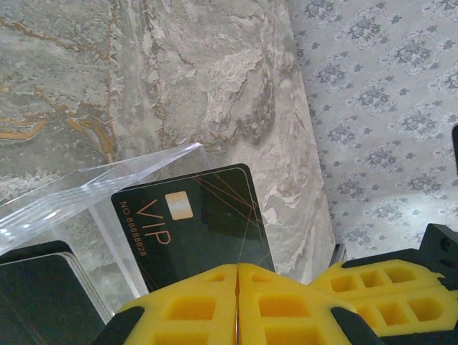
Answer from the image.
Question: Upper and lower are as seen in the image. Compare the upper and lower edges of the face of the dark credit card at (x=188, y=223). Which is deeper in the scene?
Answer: lower

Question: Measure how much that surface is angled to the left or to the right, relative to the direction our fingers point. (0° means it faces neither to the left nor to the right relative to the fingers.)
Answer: 3° left

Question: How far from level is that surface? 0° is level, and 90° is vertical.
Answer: 64°

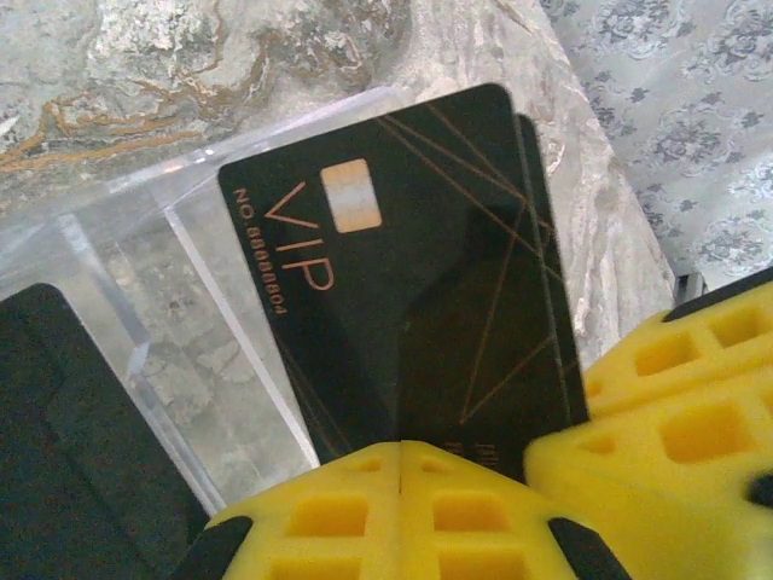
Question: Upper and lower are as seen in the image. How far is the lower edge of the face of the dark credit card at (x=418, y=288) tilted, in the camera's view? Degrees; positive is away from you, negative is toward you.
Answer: 20

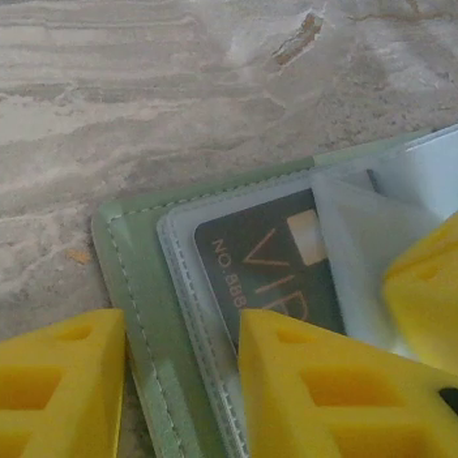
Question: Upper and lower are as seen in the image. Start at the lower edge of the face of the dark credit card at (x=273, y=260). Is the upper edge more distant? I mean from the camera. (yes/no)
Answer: yes

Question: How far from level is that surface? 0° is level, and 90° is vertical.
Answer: 3°

